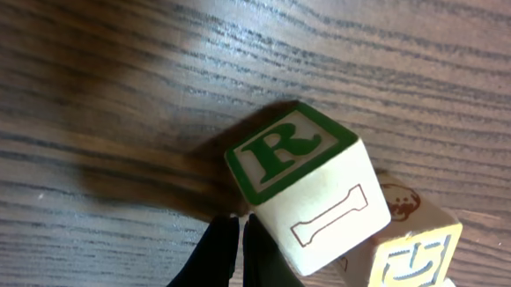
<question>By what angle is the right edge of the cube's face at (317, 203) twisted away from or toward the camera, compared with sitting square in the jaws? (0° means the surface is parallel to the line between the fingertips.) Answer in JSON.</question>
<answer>{"direction": "away", "degrees": 14}</answer>
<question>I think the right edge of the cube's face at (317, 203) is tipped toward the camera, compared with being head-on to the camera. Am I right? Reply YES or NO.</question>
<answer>NO</answer>
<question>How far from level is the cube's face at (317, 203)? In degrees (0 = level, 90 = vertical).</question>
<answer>6 degrees</answer>
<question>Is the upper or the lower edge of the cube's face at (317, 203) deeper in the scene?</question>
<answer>the lower edge</answer>
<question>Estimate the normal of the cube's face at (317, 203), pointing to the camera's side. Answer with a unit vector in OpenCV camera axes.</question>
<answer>(0.32, 0.32, -0.89)</answer>
